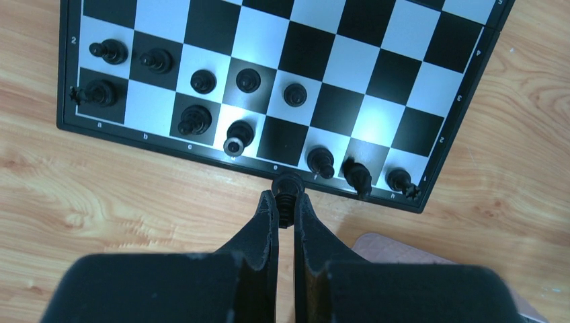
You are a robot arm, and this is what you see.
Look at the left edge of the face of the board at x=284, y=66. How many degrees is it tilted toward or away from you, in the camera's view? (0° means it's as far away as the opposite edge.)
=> Toward me by 2°.
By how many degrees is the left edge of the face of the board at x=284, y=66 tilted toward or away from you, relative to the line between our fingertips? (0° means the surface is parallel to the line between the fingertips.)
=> Toward me by 2°.
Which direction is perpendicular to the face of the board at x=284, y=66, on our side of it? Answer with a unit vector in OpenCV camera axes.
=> [0.03, 0.30, -0.95]
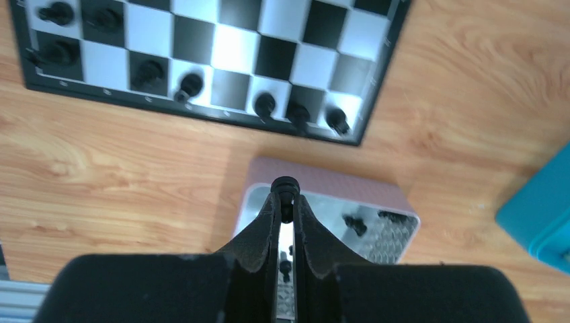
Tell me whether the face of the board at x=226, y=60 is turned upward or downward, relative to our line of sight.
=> Downward.
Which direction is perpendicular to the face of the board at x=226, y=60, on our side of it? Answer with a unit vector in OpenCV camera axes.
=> [0.07, 0.47, -0.88]
